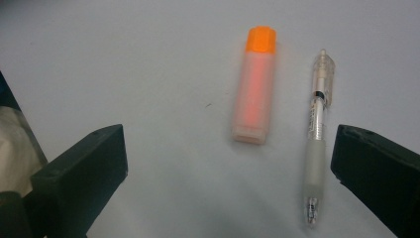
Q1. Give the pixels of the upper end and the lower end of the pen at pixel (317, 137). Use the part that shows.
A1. (324, 49) and (309, 227)

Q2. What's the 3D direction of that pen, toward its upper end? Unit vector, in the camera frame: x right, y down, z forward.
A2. [0.31, -0.82, 0.48]

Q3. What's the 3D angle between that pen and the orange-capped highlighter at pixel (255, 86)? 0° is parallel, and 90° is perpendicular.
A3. 7°.

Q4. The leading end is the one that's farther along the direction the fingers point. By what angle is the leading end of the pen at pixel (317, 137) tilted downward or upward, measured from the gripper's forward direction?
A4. 42° up.

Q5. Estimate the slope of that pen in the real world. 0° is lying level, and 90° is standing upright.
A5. 0°.

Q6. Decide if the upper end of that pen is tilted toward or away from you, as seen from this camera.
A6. Away.

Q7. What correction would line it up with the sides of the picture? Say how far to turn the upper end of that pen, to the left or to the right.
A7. Turn it 5° left.

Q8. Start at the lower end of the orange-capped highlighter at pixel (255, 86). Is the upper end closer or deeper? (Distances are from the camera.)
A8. Deeper.

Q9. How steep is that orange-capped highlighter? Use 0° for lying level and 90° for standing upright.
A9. 3°.

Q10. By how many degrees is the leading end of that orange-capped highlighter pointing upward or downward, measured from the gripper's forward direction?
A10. 43° up.

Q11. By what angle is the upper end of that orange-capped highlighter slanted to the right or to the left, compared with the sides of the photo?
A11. 7° right.

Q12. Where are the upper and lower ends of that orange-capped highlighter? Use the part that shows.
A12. (262, 26) and (249, 142)

